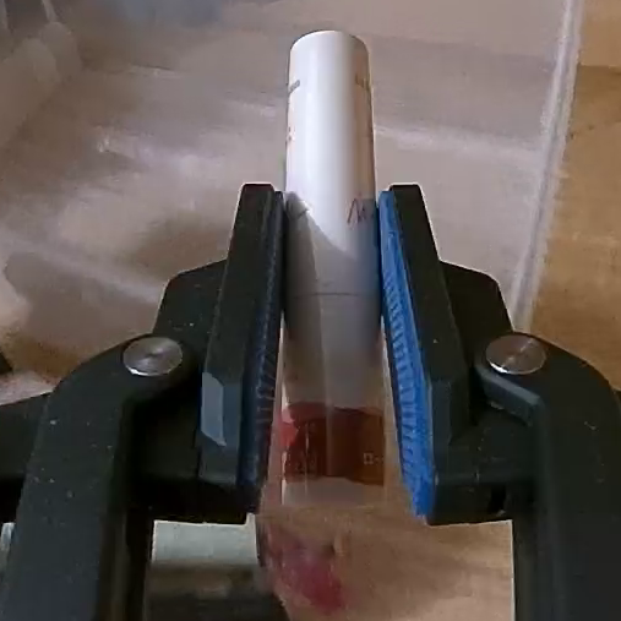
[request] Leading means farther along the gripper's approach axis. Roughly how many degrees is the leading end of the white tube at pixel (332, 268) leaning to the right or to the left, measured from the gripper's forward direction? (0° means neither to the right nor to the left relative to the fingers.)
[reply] 0 deg.
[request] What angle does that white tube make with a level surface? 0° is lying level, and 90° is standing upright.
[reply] 13 deg.
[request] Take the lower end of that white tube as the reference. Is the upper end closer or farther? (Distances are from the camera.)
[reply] Farther.
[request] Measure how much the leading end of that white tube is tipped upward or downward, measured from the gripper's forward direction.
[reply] 33 deg upward.
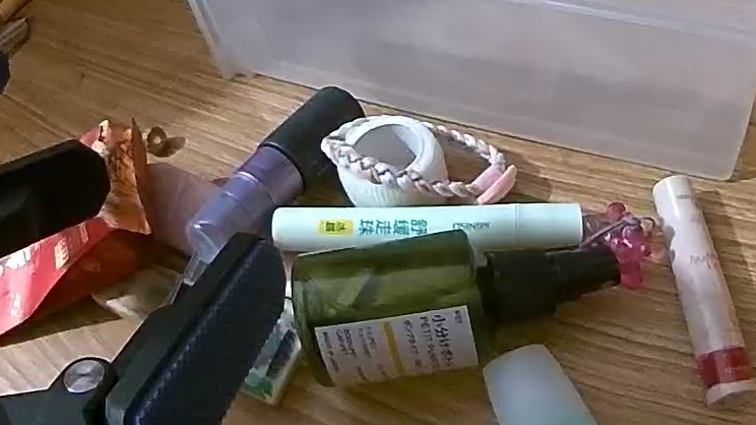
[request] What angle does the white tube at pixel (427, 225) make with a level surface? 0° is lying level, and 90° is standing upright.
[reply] 6 deg.
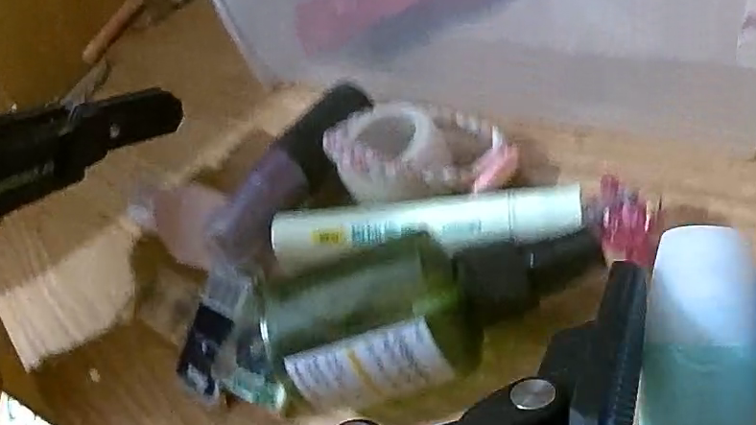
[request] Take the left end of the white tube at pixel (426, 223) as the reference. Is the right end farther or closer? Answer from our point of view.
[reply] Closer.
